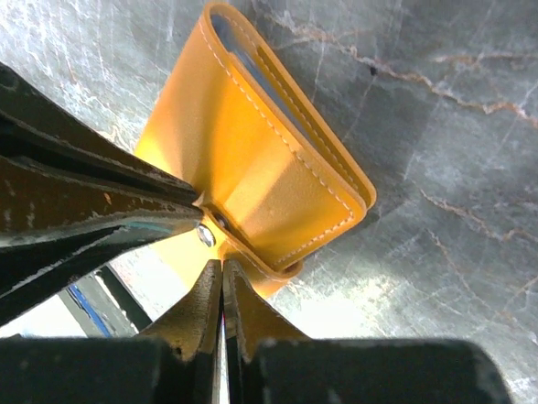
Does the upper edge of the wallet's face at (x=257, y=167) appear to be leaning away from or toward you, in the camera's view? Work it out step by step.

Normal (right, down, forward): x=-0.56, y=0.38, z=-0.73
Result: Toward me.

